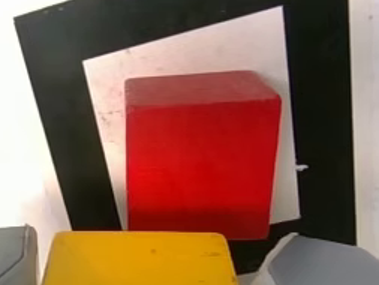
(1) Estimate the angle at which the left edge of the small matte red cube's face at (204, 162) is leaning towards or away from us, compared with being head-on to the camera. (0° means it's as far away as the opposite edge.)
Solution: 8° towards
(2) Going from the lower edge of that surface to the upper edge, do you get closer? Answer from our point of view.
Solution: Yes
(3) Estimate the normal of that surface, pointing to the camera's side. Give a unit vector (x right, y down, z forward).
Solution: [0.12, 0.28, -0.95]
